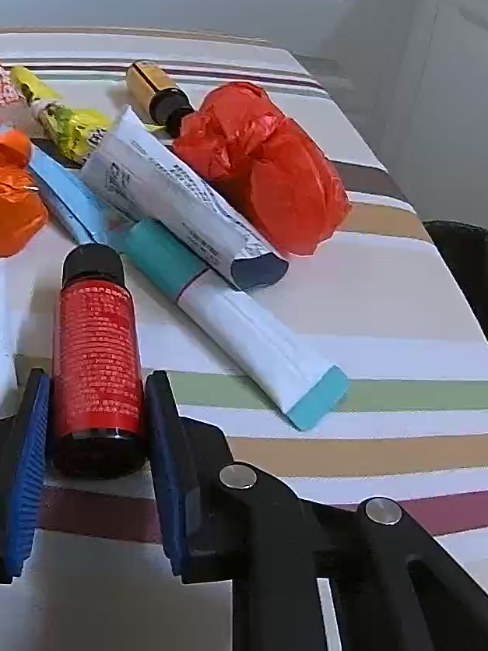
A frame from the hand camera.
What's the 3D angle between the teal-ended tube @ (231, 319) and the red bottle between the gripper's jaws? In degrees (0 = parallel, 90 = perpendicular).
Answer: 38 degrees
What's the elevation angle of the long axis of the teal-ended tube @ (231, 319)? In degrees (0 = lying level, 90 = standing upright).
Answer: 8 degrees
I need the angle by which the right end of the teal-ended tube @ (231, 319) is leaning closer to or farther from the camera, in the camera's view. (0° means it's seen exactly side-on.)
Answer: 14 degrees closer
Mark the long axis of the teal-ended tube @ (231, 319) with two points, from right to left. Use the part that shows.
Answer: (332, 411) and (129, 229)
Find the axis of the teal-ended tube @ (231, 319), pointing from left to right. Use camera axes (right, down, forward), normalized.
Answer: x=0.74, y=0.65, z=-0.19
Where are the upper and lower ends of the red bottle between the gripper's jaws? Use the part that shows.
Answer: (87, 244) and (105, 479)
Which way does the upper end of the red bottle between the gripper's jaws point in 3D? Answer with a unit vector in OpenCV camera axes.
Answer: x=-0.27, y=-0.72, z=0.63
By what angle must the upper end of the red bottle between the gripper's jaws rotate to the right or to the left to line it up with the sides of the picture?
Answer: turn it 4 degrees right
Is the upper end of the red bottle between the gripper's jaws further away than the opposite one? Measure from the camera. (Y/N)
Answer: Y
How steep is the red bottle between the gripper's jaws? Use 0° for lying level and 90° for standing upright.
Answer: 3 degrees
